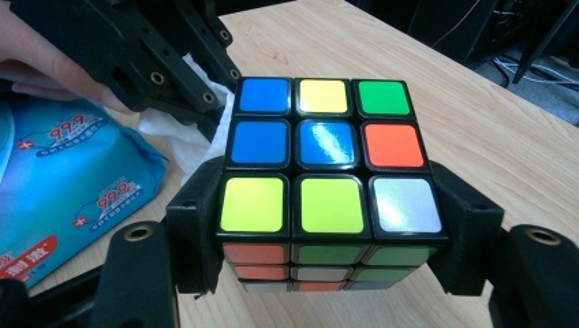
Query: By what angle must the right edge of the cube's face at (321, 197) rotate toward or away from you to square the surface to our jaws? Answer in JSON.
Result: {"turn": "none", "degrees": 0}
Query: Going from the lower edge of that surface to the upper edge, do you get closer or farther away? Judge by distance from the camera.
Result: farther away
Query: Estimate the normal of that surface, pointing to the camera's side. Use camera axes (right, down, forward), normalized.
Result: (0.02, -0.56, -0.83)
